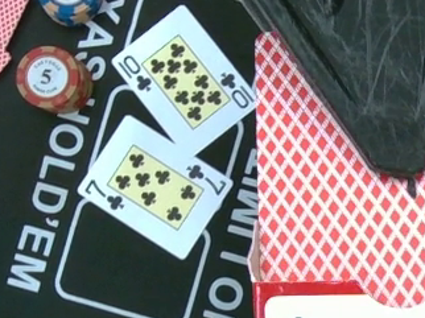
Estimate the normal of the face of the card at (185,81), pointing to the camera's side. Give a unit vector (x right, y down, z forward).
x=-0.36, y=-0.28, z=-0.89
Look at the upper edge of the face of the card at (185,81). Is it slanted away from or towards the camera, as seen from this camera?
Away.
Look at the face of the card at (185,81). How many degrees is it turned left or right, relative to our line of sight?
25° left.
